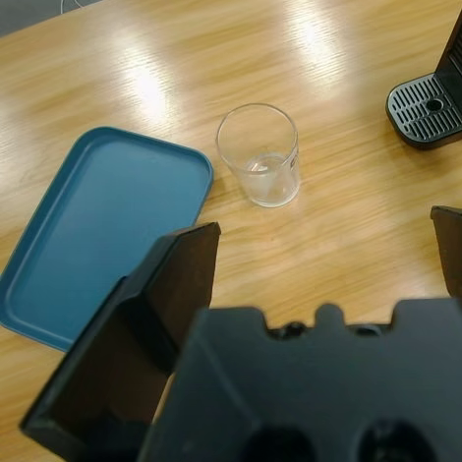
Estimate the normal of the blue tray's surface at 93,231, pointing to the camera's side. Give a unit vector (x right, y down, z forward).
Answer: (-0.27, -0.30, -0.91)
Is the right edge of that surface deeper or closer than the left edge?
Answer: Closer
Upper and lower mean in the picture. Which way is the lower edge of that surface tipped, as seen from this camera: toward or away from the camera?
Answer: Toward
